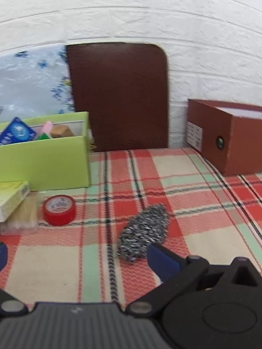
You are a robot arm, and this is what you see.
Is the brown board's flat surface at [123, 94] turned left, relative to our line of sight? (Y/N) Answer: N
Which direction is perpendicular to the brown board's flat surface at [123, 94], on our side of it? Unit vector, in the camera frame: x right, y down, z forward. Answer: (0.15, 0.42, -0.90)
